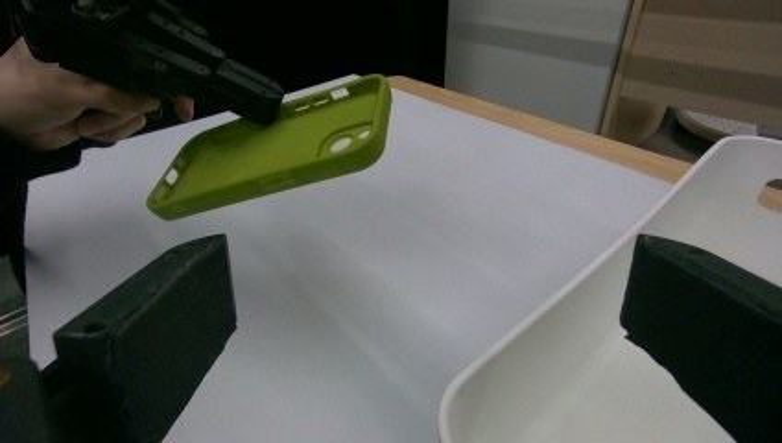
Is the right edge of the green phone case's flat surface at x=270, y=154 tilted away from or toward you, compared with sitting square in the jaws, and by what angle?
toward by 20°
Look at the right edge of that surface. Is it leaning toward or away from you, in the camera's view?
toward
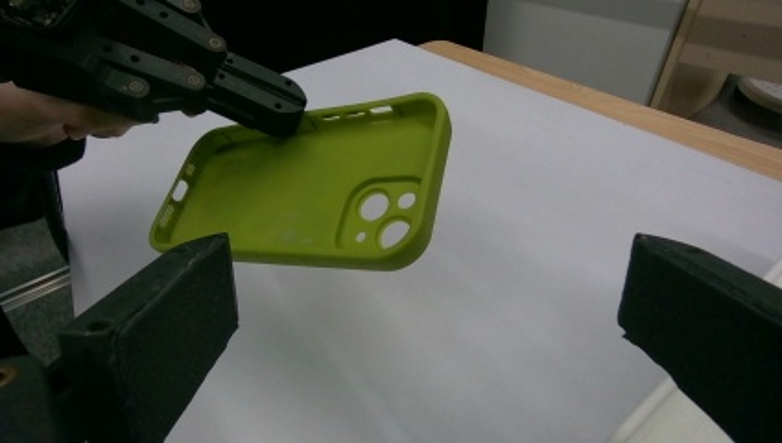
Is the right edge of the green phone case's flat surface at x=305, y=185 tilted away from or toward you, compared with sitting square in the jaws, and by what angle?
toward by 25°
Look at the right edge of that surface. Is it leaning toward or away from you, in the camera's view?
toward
